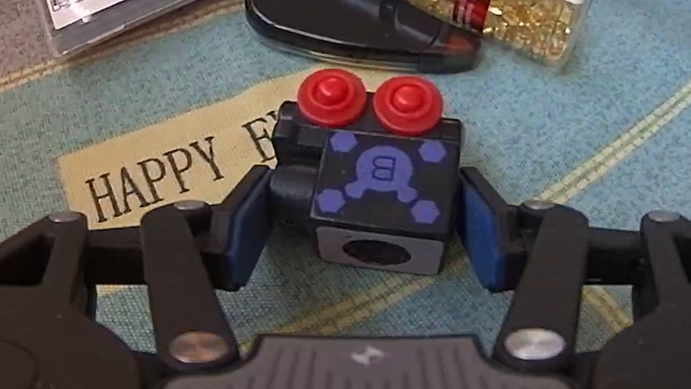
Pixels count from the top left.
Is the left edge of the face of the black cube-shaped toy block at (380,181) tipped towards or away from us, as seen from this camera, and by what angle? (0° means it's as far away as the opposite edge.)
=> 0°
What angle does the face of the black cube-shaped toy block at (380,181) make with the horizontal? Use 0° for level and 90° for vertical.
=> 5°
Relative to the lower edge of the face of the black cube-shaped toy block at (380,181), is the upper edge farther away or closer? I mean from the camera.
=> Farther away
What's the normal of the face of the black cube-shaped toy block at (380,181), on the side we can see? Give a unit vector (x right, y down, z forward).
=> [-0.05, -0.43, -0.90]
